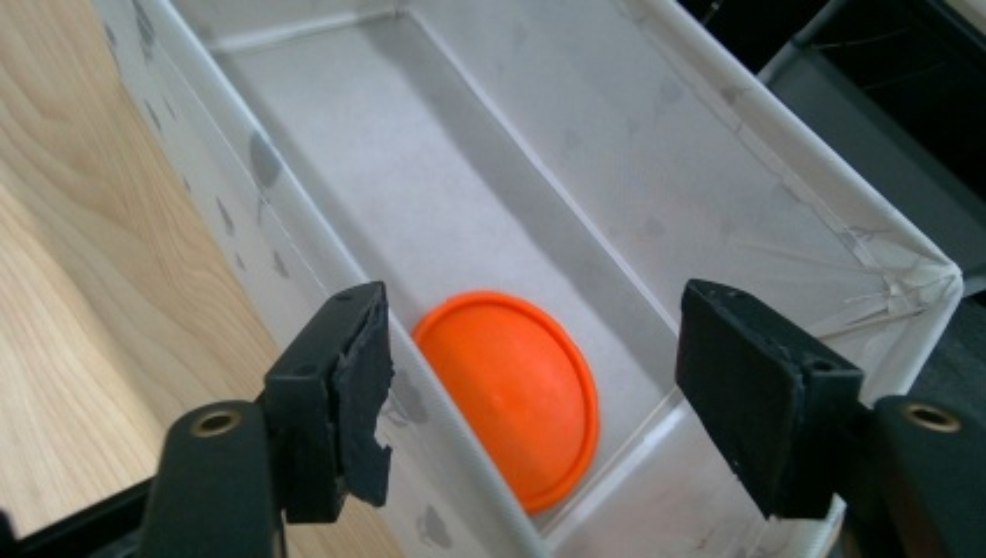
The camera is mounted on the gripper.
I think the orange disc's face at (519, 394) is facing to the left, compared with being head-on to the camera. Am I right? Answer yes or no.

no

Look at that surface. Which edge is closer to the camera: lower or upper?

the lower edge

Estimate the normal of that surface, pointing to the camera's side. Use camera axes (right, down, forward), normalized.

(0.28, -0.43, -0.86)

